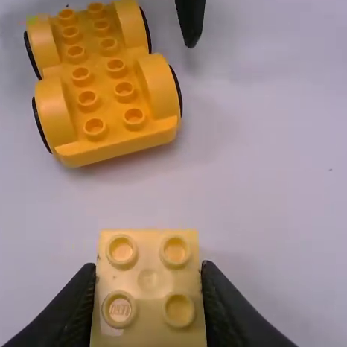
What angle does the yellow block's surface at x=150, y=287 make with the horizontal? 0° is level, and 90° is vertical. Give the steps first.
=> Normal (right, down, forward): [0.07, -0.47, -0.88]
Up: [0.03, -0.49, -0.87]
Result: 3°.
